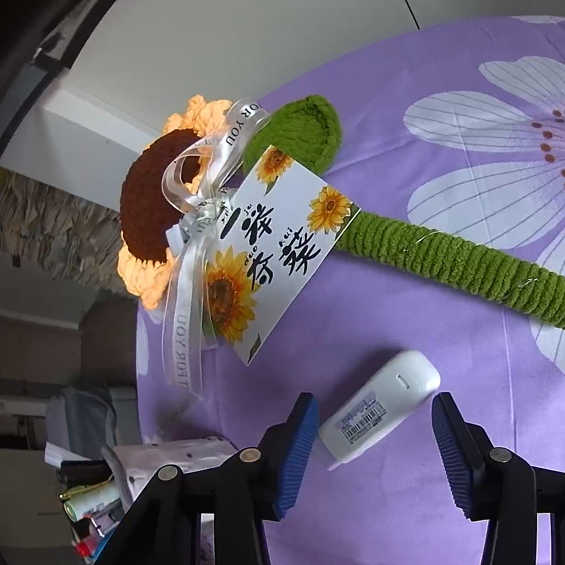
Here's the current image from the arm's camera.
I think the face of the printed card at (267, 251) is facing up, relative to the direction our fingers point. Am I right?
Yes.

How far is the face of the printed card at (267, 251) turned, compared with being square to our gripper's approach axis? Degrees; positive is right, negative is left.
-21

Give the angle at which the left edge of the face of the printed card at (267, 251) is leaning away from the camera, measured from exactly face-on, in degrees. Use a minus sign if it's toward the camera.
42

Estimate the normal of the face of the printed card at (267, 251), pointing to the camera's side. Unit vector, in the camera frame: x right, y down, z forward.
x=-0.62, y=-0.10, z=-0.78

